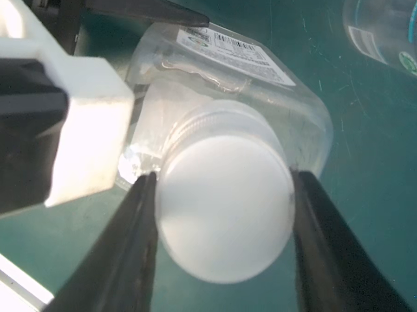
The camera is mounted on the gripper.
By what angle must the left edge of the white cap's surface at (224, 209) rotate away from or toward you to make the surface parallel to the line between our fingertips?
Turn it 2° away from me

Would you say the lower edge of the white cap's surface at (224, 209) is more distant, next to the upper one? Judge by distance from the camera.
Yes

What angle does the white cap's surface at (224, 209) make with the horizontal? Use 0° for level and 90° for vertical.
3°

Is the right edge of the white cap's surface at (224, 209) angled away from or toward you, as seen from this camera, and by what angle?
4° away

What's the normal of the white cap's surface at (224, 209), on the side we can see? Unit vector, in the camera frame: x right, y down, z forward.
[0.02, 0.45, -0.89]

